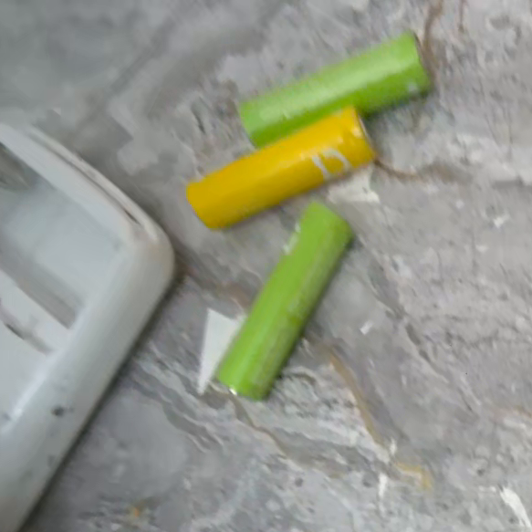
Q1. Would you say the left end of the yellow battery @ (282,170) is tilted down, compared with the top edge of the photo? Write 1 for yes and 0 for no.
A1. 1

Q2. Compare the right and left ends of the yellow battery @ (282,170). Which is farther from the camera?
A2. Left.

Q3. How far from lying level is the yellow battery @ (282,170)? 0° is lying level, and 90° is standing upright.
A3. 1 deg.

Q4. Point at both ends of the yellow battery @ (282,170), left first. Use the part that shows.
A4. (196,213) and (365,129)

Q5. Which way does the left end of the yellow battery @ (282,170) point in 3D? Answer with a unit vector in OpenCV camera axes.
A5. [-0.81, 0.43, 0.40]

